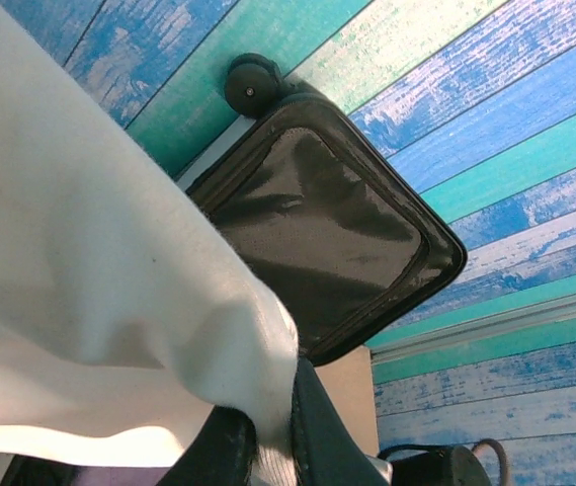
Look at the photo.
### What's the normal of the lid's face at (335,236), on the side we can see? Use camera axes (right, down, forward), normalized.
(0.18, 0.53, -0.83)

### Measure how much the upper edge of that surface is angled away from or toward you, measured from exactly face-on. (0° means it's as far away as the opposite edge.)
33 degrees toward

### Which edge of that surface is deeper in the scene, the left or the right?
right

